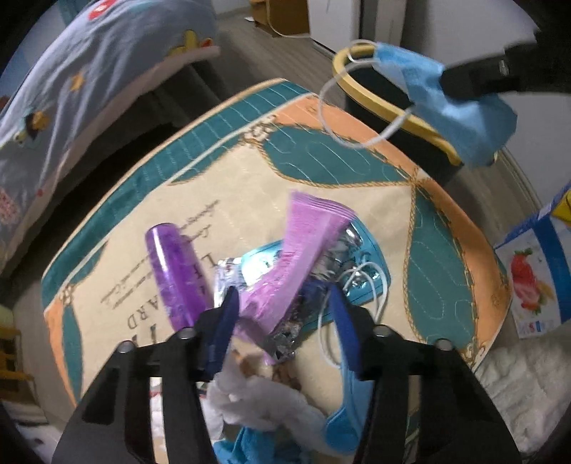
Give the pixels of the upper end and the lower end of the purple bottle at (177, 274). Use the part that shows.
(161, 223) and (197, 324)
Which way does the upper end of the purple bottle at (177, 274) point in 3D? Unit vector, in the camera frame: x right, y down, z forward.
[-0.47, -0.82, 0.31]
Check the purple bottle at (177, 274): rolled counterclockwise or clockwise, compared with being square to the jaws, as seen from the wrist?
counterclockwise
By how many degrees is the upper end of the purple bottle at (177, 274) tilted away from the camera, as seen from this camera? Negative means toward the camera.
21
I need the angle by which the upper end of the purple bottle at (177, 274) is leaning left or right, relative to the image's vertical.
19 deg left
